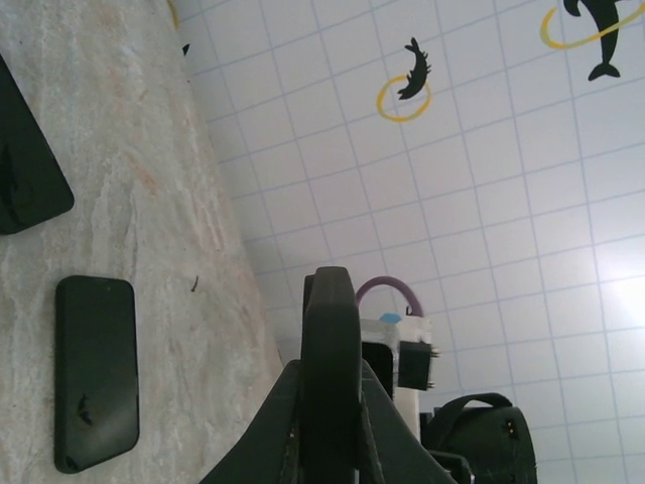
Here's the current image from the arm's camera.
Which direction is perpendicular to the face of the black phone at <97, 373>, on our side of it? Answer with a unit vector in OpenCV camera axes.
[0.93, -0.18, -0.32]

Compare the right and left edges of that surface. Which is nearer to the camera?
the left edge

